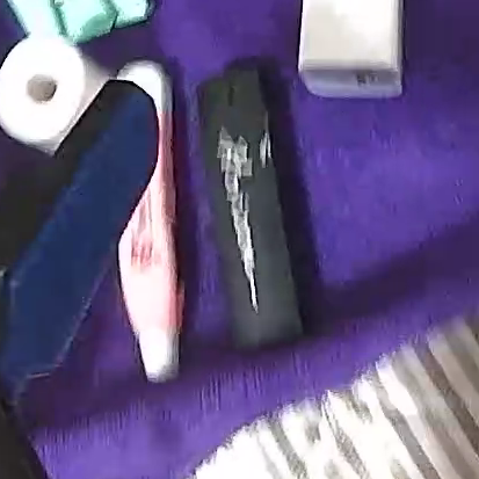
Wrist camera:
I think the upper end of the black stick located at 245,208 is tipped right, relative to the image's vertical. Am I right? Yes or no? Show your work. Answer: Ends: upper 227,67; lower 269,348
Result: no
